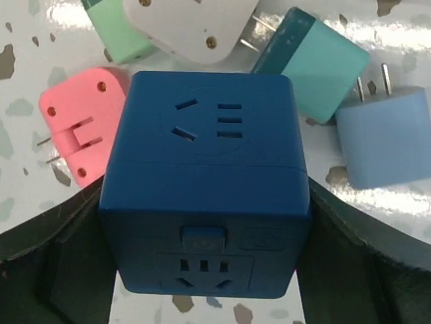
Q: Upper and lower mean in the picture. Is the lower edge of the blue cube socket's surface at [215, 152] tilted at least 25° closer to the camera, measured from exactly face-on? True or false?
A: true
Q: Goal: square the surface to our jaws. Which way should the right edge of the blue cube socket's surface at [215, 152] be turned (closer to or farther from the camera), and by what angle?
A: 0°
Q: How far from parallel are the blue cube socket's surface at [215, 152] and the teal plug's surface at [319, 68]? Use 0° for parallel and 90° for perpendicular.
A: 55°
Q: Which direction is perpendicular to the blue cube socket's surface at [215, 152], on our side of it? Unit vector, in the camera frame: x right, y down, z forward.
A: (0.01, -0.59, -0.81)
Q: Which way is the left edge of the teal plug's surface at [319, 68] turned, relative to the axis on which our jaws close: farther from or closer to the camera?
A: farther from the camera
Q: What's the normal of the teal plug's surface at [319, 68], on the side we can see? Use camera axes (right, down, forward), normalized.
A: (-0.17, 0.31, -0.94)
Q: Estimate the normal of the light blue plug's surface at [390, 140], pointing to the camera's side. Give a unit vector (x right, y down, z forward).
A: (-0.20, 0.27, -0.94)
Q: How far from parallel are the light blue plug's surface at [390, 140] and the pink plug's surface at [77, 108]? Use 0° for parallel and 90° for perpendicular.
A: 0°
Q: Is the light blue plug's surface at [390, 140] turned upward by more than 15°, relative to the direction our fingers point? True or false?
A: true
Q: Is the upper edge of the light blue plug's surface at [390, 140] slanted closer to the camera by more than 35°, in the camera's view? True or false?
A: false
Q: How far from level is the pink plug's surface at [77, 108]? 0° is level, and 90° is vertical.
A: 0°
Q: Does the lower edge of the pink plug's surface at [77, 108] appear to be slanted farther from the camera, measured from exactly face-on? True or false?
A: true
